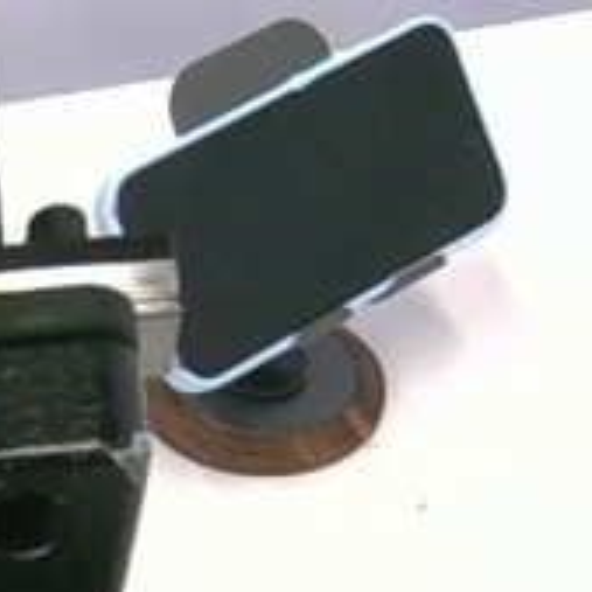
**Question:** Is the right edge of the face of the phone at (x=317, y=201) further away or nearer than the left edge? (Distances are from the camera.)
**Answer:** Further away

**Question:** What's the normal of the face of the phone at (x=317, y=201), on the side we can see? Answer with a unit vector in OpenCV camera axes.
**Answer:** [0.59, -0.19, -0.79]

